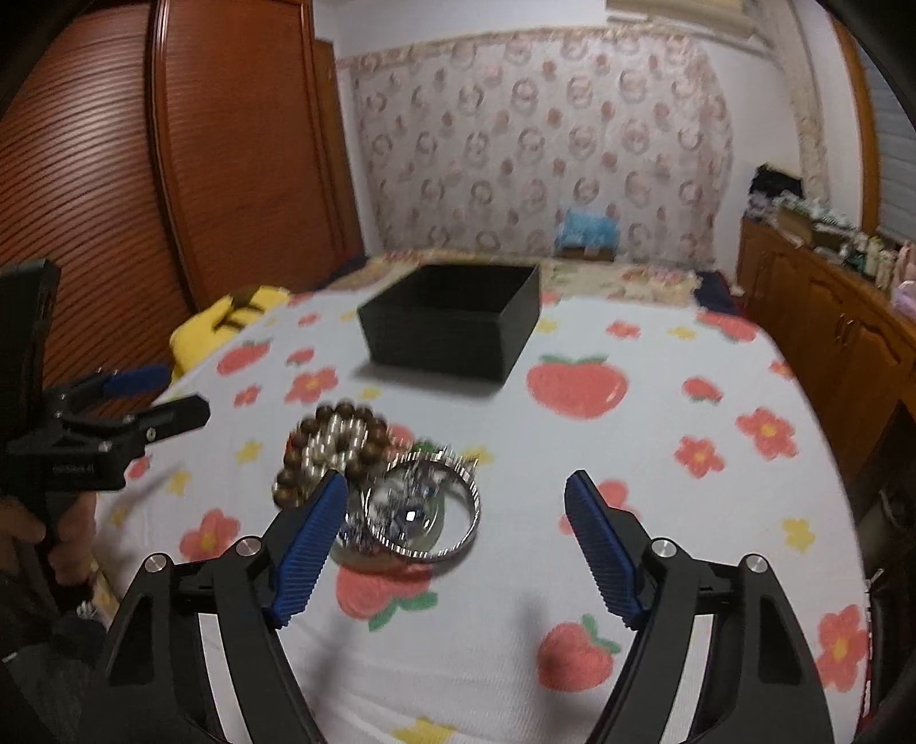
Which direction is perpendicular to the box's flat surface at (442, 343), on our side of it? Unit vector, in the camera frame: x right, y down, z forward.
(-0.40, 0.57, -0.72)
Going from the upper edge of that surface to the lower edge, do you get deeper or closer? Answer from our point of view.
deeper
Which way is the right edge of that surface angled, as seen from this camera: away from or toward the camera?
toward the camera
